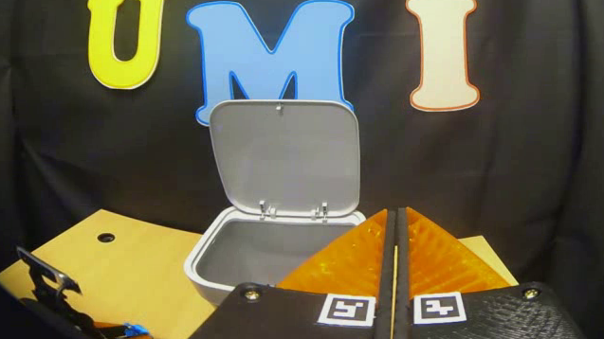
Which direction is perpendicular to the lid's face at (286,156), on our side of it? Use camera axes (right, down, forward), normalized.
[-0.11, 0.48, -0.87]
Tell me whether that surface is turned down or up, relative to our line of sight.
down
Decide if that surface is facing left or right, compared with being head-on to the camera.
left
